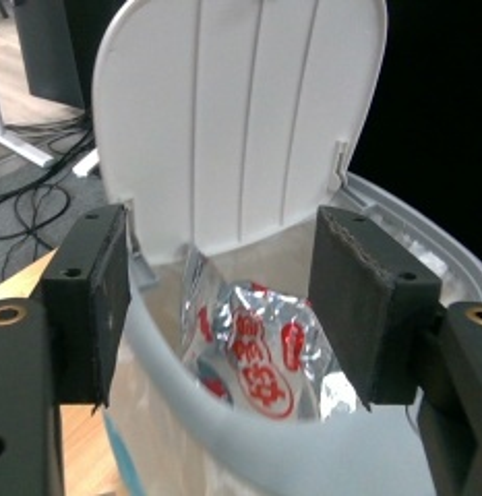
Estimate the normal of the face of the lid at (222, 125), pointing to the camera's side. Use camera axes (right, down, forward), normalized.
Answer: (0.58, 0.55, -0.61)
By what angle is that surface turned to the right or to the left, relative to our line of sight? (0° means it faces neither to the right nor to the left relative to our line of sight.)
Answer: 36° right
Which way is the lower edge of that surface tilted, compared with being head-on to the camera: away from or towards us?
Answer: Away
